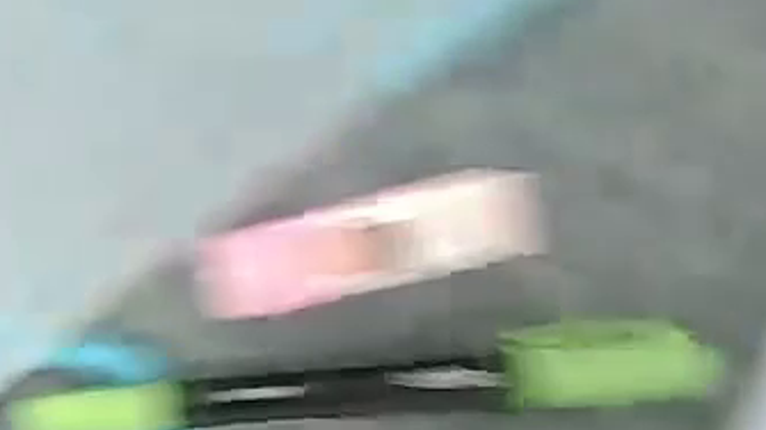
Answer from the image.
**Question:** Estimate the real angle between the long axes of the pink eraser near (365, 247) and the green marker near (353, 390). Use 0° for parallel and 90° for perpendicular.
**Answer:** 9 deg

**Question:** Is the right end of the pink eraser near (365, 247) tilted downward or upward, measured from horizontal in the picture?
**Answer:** Up

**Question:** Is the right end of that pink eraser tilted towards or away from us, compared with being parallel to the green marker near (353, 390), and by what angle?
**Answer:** 0 deg

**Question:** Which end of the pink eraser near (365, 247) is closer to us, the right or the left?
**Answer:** Left

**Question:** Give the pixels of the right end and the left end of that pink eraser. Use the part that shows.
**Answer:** (541, 204) and (198, 289)

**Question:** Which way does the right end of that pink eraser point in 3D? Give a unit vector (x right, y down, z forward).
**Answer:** [0.94, -0.22, 0.25]

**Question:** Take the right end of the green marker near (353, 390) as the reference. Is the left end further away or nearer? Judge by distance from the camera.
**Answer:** Nearer

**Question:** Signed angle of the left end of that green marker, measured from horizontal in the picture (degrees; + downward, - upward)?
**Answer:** 6

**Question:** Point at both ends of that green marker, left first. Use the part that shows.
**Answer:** (10, 424) and (720, 355)

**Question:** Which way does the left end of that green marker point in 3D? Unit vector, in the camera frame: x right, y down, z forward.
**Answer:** [-0.97, 0.07, -0.25]

